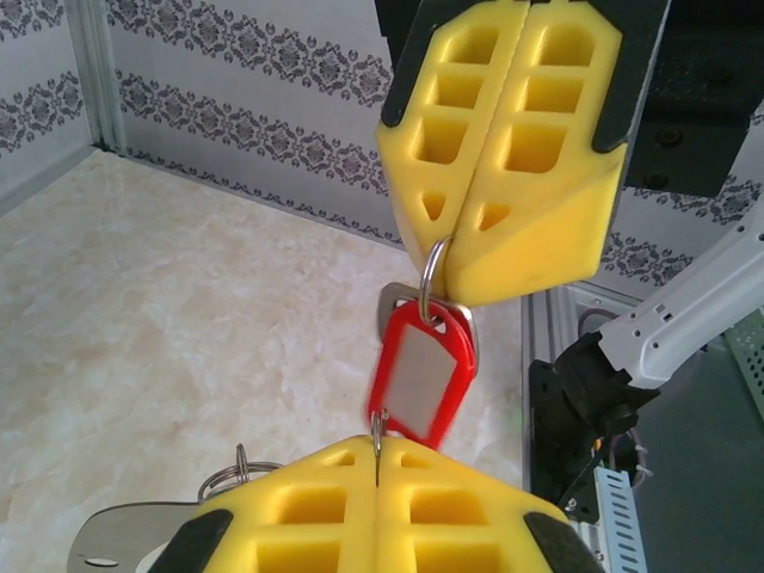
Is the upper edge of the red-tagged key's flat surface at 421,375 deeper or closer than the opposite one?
closer
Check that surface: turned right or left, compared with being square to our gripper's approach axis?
left
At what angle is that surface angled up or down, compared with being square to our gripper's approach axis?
2° down
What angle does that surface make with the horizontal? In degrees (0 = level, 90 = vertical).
83°
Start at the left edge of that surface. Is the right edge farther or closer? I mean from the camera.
closer
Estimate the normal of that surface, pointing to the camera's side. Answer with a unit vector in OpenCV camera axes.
[-0.52, 0.40, -0.76]
